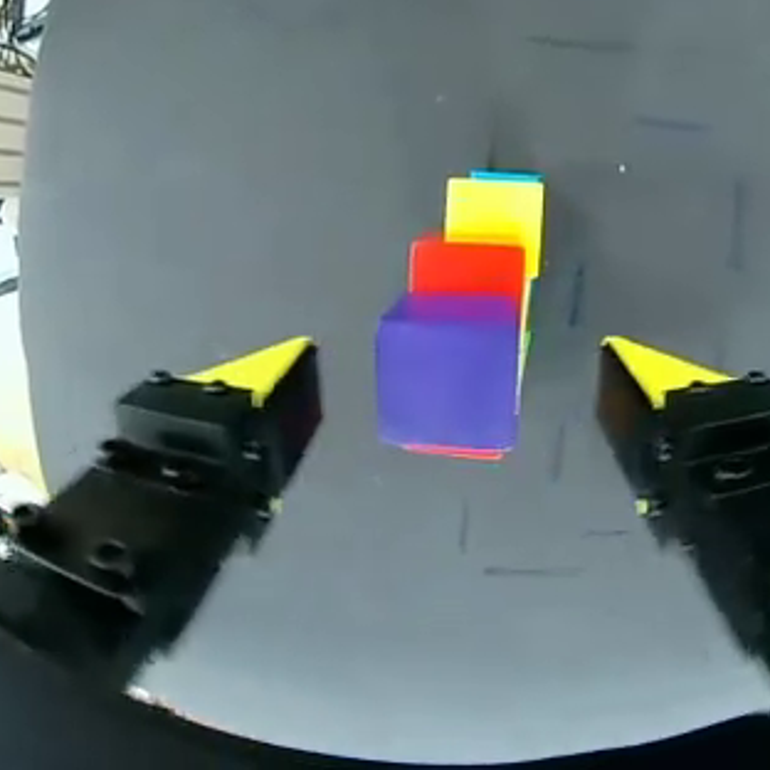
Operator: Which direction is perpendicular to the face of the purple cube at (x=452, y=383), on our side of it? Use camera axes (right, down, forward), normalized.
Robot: [-0.19, 0.42, -0.89]
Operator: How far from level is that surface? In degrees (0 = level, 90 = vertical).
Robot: 4 degrees
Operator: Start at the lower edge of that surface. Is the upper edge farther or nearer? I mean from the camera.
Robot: nearer
